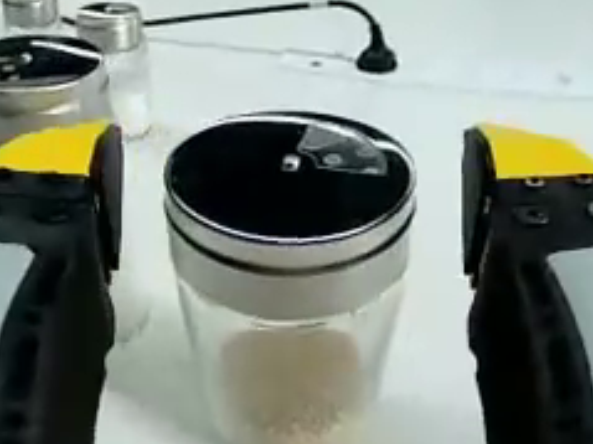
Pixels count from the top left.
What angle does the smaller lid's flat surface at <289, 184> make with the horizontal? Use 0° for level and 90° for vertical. 1 degree.
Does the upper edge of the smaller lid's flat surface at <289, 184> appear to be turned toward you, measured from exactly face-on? No.
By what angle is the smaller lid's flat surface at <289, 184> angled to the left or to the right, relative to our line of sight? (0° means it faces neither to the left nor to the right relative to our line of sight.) Left by 1 degree.
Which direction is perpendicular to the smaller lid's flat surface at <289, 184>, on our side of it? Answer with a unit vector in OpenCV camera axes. [-0.01, -0.76, -0.65]
